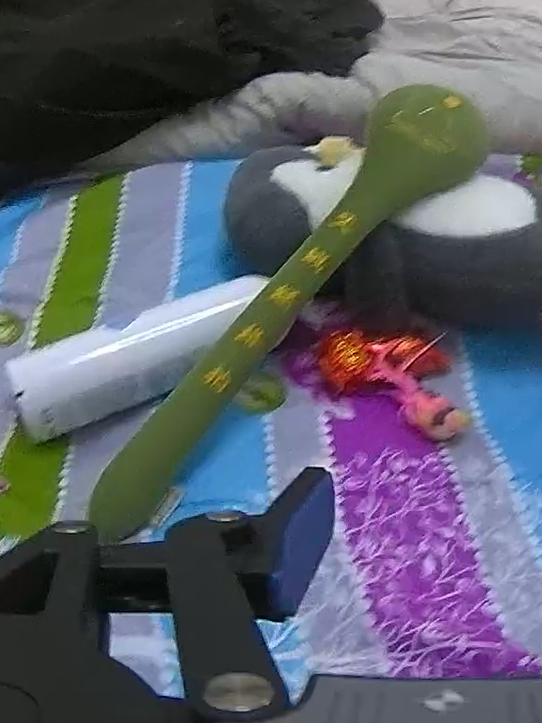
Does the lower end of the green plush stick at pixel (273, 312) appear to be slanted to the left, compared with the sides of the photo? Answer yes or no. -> Yes.
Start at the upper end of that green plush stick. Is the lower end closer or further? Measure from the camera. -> Closer.
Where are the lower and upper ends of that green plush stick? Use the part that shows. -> (96, 535) and (463, 97)
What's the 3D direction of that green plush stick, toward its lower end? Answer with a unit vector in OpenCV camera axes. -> [-0.59, 0.73, -0.35]
